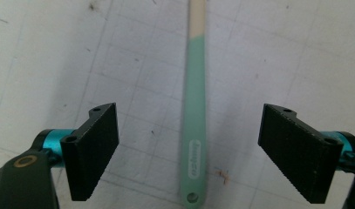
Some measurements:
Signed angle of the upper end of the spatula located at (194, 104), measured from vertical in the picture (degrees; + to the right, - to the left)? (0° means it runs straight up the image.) 1
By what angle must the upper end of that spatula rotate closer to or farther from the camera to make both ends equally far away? turn it 2° closer to the camera
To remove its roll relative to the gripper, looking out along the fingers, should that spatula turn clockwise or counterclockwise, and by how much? turn it 2° CCW
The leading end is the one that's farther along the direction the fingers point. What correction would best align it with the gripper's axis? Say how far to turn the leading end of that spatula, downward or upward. turn it 71° down
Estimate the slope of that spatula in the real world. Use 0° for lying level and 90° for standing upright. 3°
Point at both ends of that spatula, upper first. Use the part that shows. (196, 0) and (191, 208)
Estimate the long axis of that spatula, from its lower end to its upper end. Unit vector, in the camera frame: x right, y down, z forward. [0.03, -1.00, 0.03]
